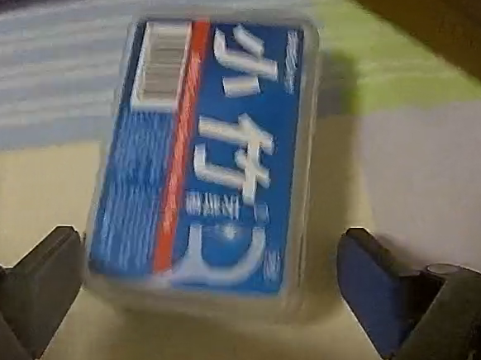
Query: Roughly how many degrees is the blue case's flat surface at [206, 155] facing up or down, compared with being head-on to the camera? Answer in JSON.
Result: {"direction": "up", "degrees": 23}
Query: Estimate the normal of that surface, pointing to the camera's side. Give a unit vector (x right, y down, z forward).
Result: (-0.06, -0.36, -0.93)
